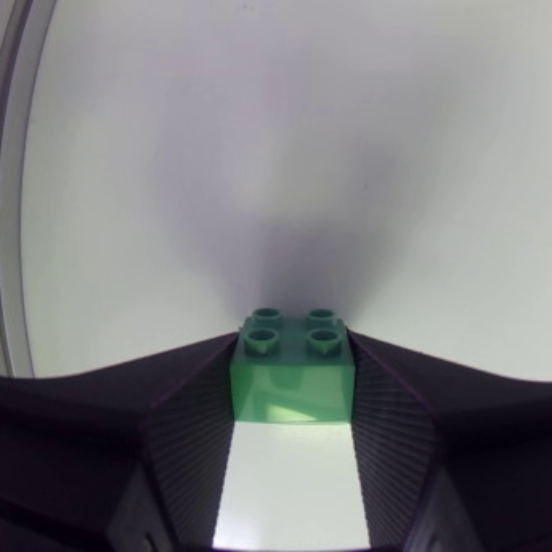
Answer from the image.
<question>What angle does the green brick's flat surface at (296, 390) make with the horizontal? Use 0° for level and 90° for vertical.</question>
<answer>2°</answer>
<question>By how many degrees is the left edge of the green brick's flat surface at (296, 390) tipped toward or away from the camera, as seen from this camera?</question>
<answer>away by 1°</answer>
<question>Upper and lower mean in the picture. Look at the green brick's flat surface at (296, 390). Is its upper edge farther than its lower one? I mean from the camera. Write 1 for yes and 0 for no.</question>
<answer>0</answer>
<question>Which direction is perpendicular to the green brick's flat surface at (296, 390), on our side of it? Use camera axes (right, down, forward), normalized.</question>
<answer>[-0.08, 0.23, -0.97]</answer>
